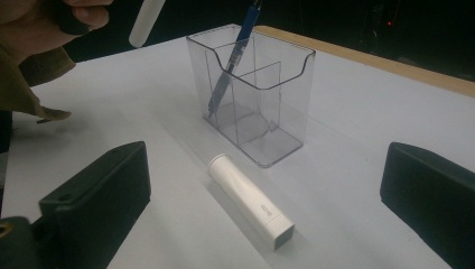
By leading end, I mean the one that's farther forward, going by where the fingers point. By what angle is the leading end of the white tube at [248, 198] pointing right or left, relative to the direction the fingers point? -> Left by 37°.
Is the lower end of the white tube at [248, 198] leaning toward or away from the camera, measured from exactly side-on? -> Toward.
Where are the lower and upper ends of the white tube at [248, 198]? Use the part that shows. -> [286, 241] and [213, 158]
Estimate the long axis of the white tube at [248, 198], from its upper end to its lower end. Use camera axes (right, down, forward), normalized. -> (0.58, 0.52, -0.63)
